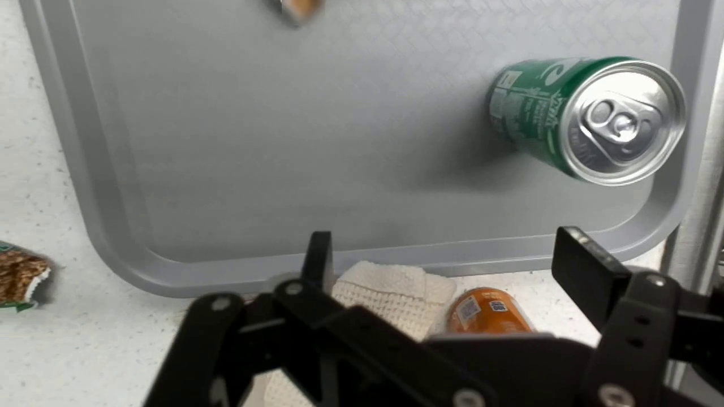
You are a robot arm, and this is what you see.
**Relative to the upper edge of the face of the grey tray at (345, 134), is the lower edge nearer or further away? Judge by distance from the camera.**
further away

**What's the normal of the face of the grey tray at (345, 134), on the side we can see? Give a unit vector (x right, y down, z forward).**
(0.03, 0.31, -0.95)

